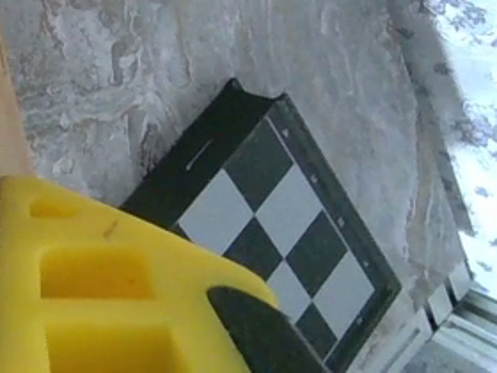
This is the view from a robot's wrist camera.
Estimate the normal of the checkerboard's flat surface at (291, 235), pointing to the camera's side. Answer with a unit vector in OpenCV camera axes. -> x=0.70, y=0.30, z=-0.65
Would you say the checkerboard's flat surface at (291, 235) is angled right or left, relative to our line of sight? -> right
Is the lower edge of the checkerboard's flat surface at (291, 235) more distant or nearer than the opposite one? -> more distant
